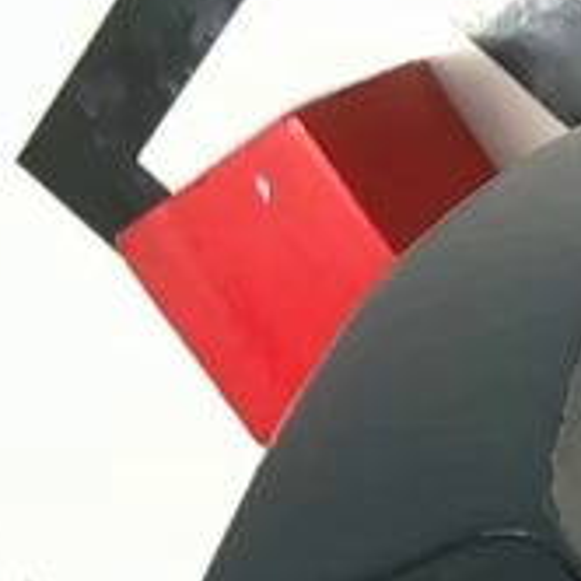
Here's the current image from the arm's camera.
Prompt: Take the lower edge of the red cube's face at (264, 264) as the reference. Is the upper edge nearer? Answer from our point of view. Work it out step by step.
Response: Normal (right, down, forward): x=-0.50, y=0.30, z=-0.81
Result: yes

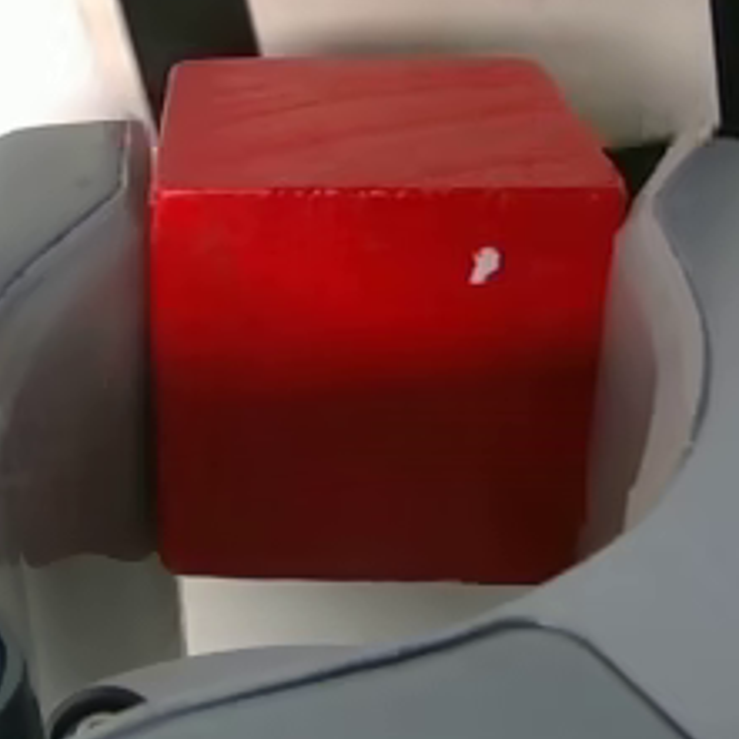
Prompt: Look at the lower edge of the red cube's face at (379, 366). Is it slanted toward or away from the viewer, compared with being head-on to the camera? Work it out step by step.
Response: Normal (right, down, forward): x=0.06, y=0.44, z=-0.90
Result: away from the viewer

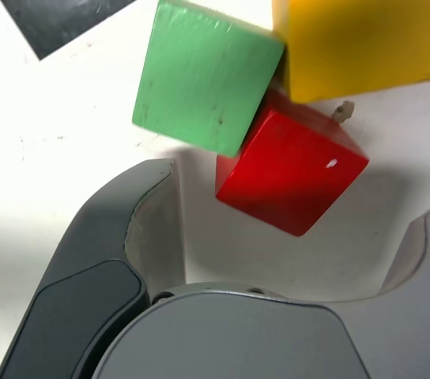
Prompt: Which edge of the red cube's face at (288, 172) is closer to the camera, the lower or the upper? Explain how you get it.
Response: Normal (right, down, forward): x=-0.04, y=0.52, z=-0.85
Result: the upper edge

